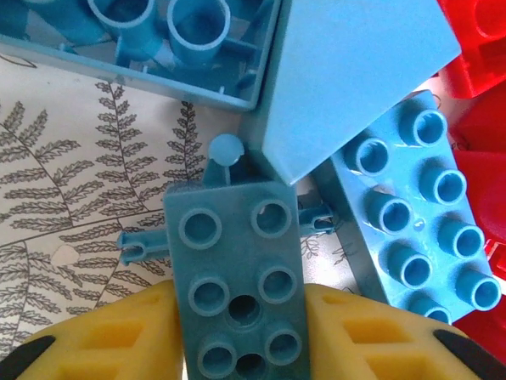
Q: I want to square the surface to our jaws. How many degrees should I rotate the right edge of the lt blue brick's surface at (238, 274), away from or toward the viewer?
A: Turn it 7° toward the viewer
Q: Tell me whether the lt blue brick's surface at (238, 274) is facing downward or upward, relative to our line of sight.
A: Downward
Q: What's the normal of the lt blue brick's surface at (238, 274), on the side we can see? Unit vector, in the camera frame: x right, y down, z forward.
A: x=0.16, y=0.15, z=-0.98
